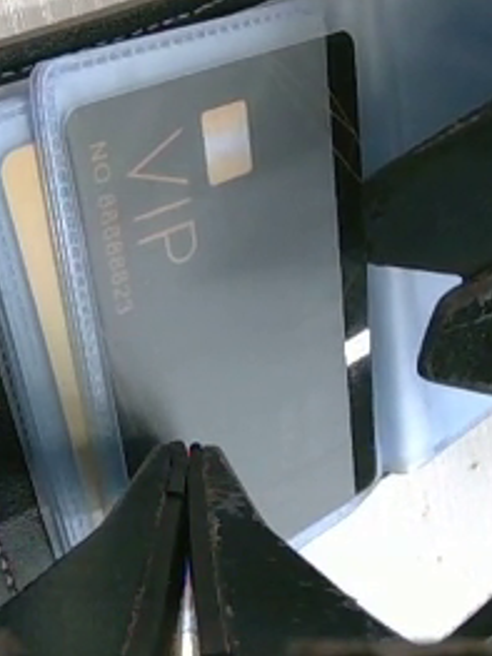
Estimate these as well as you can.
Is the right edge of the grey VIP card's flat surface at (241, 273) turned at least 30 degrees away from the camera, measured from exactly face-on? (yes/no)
yes
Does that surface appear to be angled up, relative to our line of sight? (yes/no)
no
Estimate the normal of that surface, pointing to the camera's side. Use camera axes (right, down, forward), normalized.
x=0.68, y=0.21, z=-0.70
